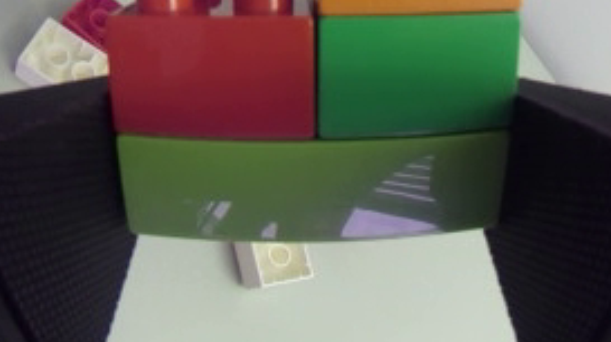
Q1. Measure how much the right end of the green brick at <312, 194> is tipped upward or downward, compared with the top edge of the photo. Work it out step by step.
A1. Ends: right <510, 177>; left <114, 185>
Result: 1° upward

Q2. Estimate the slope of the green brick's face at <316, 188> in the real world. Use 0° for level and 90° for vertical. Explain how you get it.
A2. Normal (right, down, forward): x=0.02, y=0.46, z=-0.89
Up: x=0.53, y=-0.31, z=-0.79
Result: 56°

